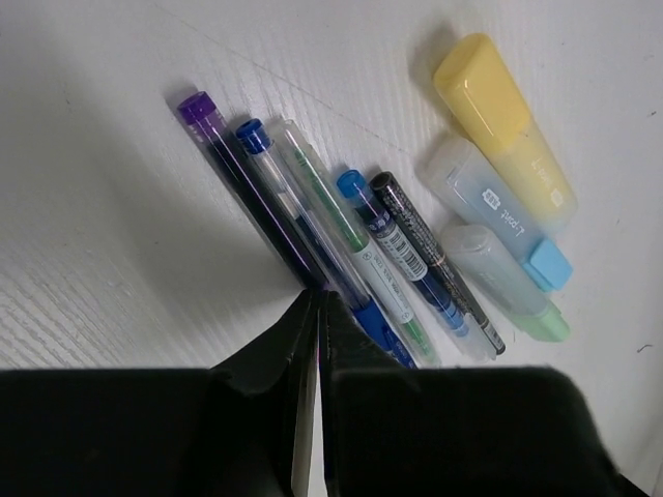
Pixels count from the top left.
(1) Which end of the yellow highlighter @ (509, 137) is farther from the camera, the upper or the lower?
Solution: lower
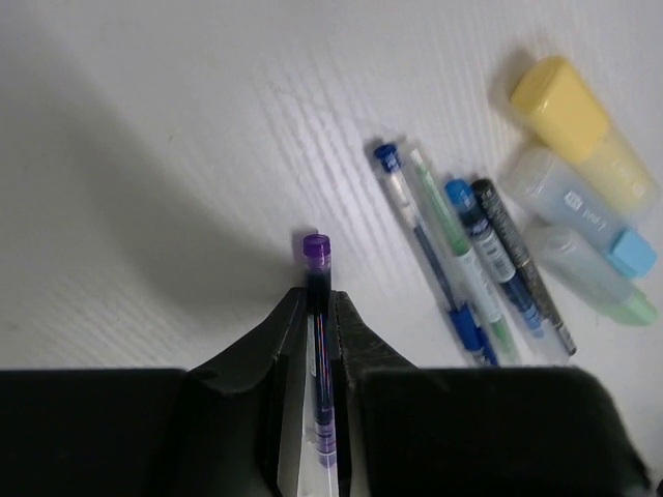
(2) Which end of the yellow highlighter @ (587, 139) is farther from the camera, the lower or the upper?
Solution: lower
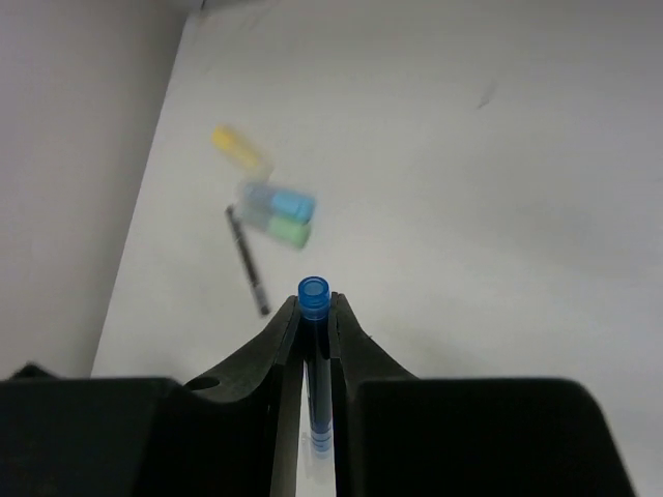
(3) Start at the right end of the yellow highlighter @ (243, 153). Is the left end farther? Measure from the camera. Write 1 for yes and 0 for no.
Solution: 1
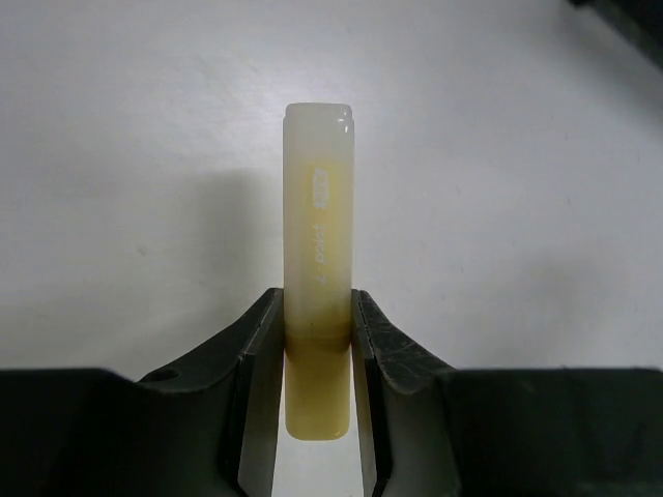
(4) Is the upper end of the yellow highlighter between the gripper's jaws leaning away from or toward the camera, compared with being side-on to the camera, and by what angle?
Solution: 5 degrees toward
